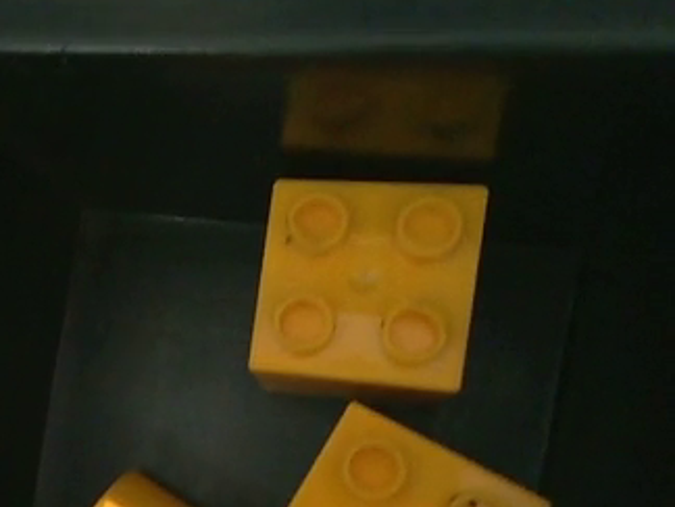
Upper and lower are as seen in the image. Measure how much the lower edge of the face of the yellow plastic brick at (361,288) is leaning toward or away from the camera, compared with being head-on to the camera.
11° toward the camera

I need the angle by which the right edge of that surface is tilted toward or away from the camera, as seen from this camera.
0°

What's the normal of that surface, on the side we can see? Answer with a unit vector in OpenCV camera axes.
[-0.02, -0.22, -0.97]

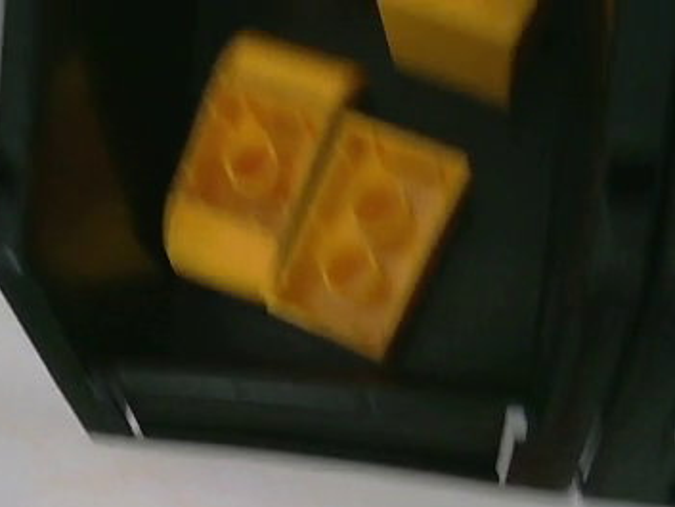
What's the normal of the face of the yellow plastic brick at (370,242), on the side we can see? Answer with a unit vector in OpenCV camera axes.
[-0.20, -0.18, -0.96]

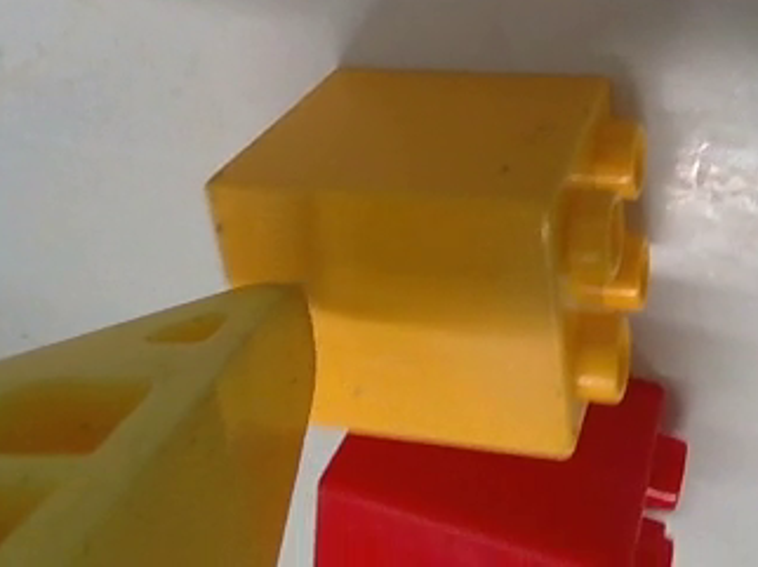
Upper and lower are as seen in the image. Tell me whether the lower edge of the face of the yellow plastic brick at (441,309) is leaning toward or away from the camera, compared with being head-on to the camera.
away from the camera

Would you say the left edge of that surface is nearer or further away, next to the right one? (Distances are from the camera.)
further away

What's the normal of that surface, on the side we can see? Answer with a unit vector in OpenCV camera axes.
[-0.38, 0.56, -0.74]

